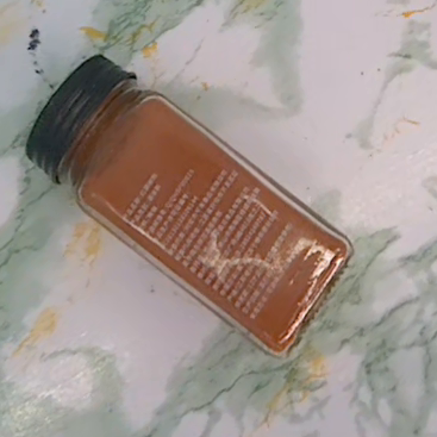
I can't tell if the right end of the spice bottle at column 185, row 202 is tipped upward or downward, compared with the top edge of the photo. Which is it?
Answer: down
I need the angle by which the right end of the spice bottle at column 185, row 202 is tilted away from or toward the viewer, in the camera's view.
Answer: 5 degrees toward
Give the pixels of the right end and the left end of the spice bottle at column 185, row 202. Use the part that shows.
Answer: column 315, row 311 and column 54, row 93
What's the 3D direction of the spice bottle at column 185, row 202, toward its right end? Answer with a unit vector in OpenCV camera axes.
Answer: x=0.79, y=0.61, z=-0.04
